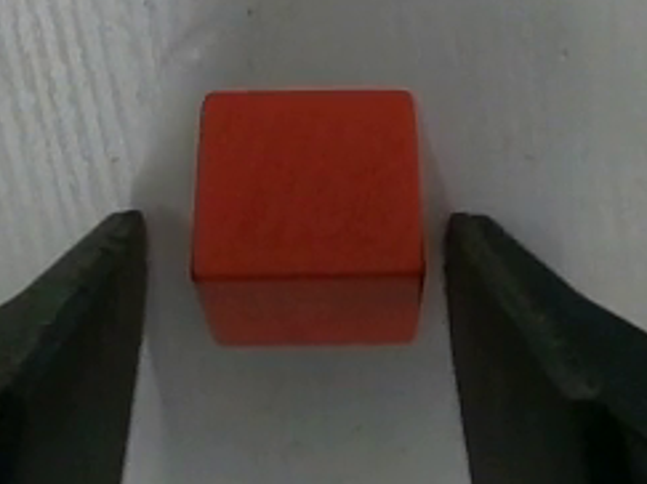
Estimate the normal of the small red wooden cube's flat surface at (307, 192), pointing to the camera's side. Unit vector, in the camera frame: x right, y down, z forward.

[-0.05, -0.31, -0.95]

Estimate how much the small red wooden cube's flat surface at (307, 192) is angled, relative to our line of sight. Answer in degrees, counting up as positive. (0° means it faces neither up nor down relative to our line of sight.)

21

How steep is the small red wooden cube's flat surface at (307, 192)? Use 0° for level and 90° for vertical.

39°.

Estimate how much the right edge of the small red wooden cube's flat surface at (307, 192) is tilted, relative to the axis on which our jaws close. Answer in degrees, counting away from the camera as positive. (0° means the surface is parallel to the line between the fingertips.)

-3

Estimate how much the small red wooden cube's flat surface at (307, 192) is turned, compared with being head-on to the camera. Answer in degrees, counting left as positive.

4

